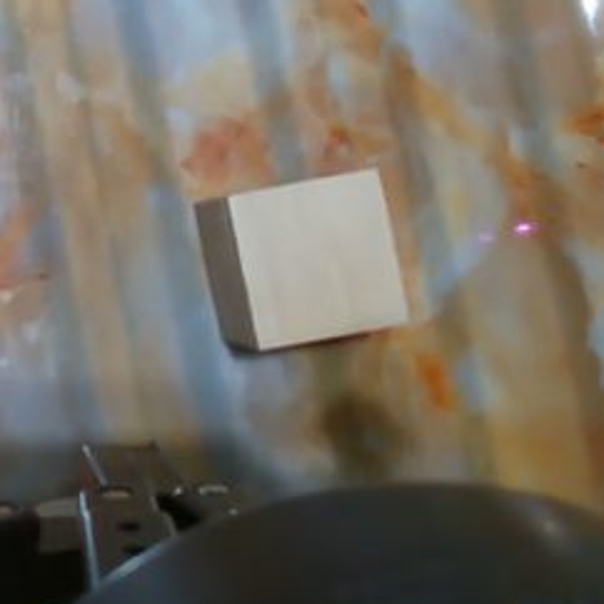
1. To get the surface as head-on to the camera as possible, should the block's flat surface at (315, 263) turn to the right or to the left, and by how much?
Turn it 19 deg to the left
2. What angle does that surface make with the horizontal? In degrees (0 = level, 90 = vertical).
1 deg
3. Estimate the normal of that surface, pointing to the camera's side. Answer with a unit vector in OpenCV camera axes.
x=0.32, y=0.02, z=-0.95
